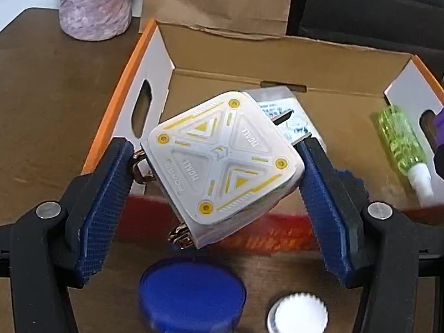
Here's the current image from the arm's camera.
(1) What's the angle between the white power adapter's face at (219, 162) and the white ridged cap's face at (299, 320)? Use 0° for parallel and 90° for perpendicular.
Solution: 19 degrees
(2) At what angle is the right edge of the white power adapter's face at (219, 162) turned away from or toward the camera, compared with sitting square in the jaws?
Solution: Toward by 1 degree
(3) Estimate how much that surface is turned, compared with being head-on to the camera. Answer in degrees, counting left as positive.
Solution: -1
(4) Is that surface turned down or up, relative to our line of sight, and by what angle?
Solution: Up by 23 degrees
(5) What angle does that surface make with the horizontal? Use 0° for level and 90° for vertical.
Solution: 18 degrees
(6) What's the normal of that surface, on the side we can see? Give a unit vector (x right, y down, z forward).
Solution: [0.03, -0.37, -0.93]
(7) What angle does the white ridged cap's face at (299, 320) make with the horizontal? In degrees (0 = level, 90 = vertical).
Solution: 1 degree
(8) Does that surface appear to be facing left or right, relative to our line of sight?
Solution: Right
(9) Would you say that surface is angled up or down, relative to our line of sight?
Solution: Up
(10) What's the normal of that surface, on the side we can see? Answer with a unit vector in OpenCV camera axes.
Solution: [0.11, -0.64, -0.76]
